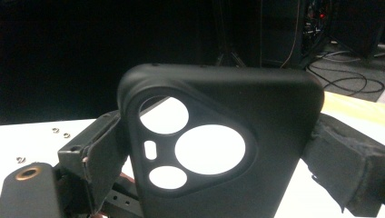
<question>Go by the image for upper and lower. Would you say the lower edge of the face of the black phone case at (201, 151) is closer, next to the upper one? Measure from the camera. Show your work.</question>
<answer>Normal (right, down, forward): x=0.02, y=0.43, z=-0.90
Result: no</answer>
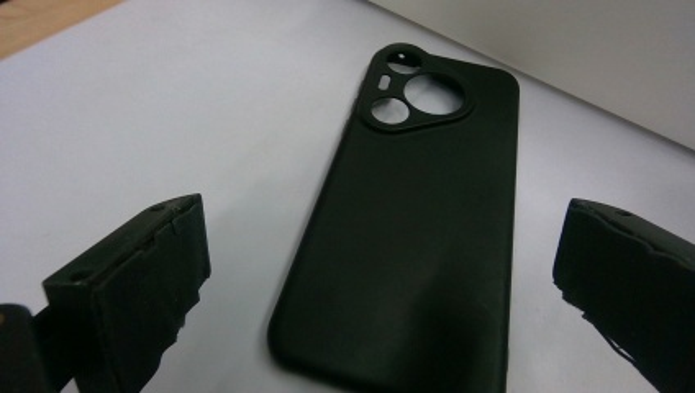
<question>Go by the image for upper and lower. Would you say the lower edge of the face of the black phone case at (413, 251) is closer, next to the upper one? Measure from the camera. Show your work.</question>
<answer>Normal (right, down, forward): x=0.05, y=-0.51, z=-0.86
Result: yes</answer>
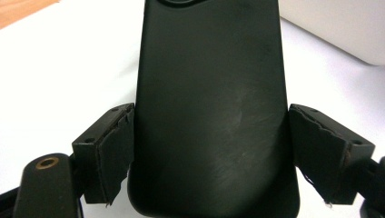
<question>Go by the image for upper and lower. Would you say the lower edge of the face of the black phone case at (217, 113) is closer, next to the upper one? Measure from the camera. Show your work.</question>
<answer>Normal (right, down, forward): x=0.03, y=-0.24, z=-0.97
Result: yes</answer>
